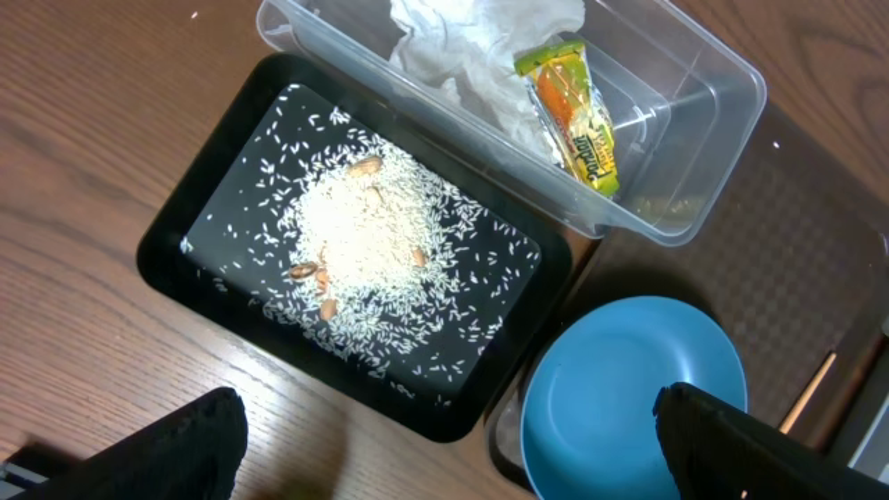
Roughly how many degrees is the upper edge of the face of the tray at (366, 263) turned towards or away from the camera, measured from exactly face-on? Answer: Towards the camera by 6°.
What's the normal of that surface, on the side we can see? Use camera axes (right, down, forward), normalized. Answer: [0.17, 0.07, -0.98]
